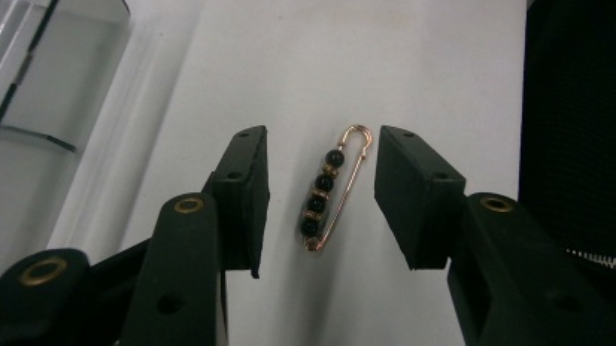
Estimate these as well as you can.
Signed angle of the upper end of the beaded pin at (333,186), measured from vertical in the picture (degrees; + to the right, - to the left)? 24
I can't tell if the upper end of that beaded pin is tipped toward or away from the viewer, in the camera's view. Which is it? away from the viewer
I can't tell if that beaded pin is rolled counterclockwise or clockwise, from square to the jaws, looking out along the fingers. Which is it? clockwise
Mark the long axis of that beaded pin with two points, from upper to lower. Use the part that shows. (361,125) and (305,248)
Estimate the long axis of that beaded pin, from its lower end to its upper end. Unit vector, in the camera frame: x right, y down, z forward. (0.42, -0.86, 0.29)
